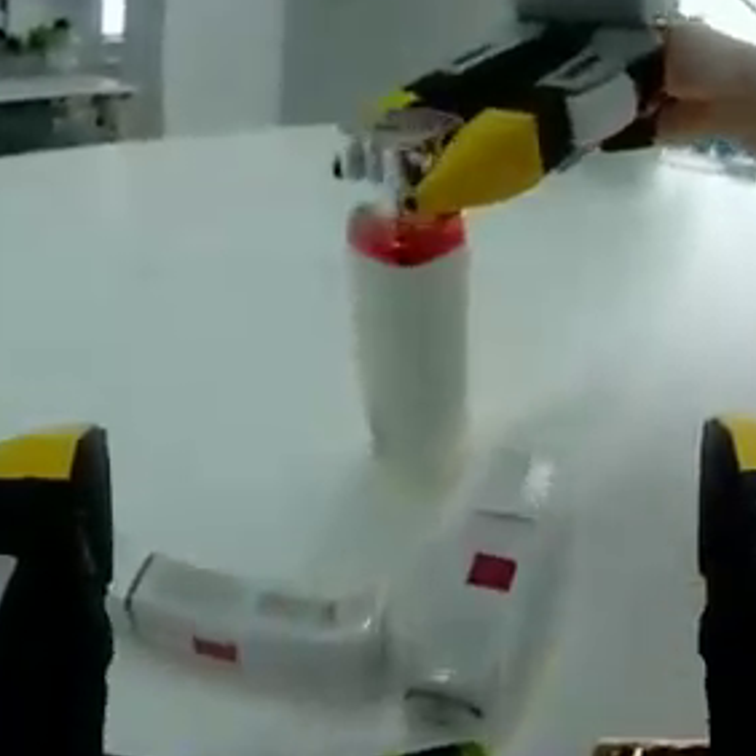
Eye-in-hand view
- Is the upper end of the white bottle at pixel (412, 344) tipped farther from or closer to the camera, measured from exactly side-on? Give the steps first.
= Ends: upper (400, 203); lower (425, 485)
Axis, lower to upper (right, down, forward): x=-0.10, y=-0.82, z=-0.56
Result: closer
